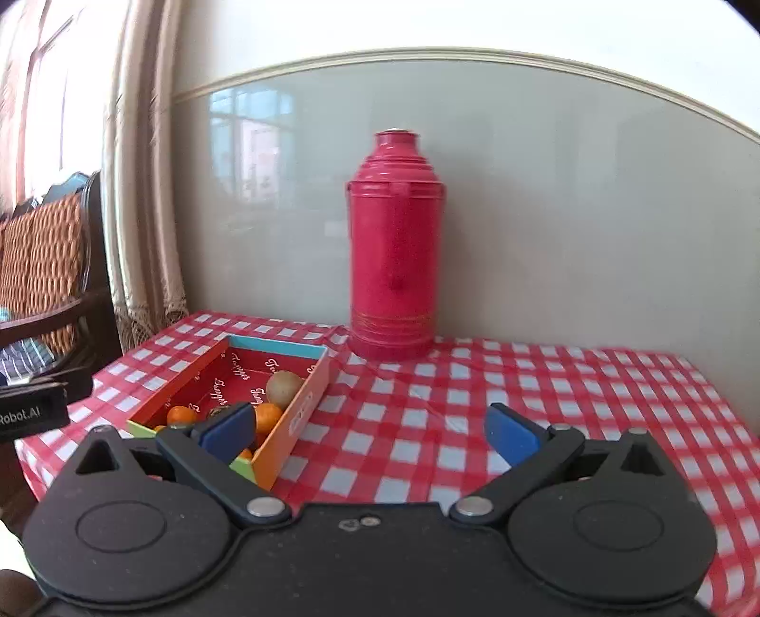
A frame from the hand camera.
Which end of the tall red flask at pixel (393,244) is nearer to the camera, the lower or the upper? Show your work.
Ends: upper (397,129); lower (387,361)
Axis, lower to upper (right, down, forward): (0.03, -0.95, -0.32)
Result: Upper

